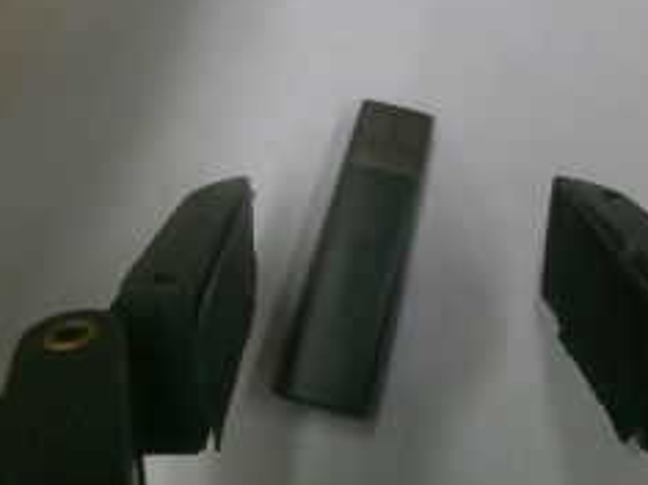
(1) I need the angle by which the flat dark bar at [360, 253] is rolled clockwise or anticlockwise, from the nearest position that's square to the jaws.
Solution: clockwise by 18 degrees
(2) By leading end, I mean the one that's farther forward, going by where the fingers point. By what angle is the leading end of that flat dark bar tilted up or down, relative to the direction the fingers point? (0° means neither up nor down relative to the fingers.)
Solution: up by 51 degrees
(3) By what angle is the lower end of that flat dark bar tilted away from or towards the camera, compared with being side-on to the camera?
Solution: towards by 16 degrees
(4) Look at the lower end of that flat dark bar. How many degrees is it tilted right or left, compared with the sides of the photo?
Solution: left by 14 degrees
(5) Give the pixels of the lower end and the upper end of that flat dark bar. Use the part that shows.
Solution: [322, 408] and [395, 106]
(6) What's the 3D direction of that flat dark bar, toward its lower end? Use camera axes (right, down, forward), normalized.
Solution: [-0.25, 0.93, -0.27]
